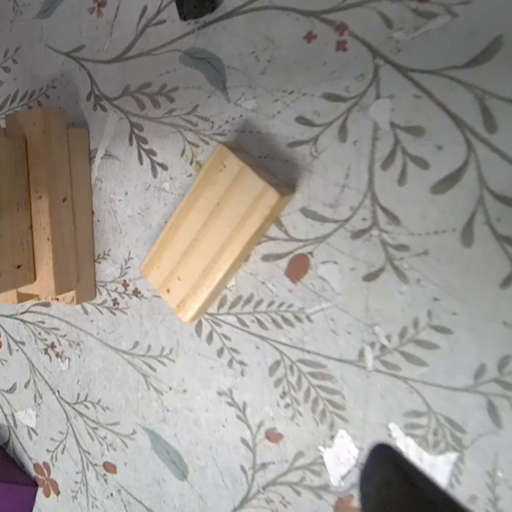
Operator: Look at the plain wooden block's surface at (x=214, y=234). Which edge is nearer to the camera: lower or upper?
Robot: The upper edge.
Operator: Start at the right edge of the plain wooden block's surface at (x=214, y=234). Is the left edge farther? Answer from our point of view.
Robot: Yes.
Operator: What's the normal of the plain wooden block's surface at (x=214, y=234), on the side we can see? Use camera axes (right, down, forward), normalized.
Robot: (-0.37, 0.17, -0.92)
